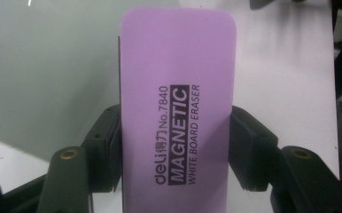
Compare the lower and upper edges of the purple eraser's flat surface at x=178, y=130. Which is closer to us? Upper.
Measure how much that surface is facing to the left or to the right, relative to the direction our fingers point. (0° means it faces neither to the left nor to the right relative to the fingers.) Right by 1°.
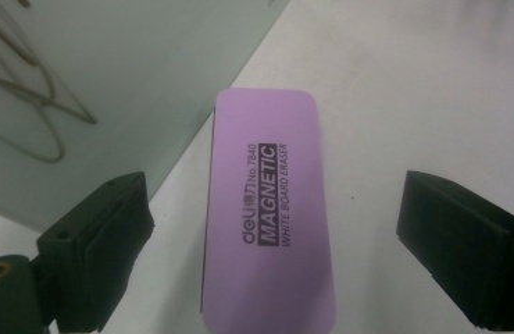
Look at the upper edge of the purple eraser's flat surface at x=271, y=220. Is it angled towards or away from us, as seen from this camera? Away.
